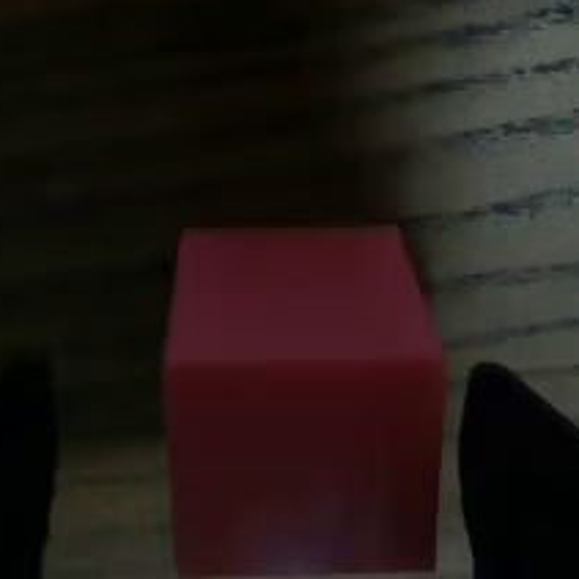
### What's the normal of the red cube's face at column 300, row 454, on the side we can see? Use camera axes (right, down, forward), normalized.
(0.05, 0.42, -0.91)

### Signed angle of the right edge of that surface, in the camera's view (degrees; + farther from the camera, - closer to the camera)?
4

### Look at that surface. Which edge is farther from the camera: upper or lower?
Lower

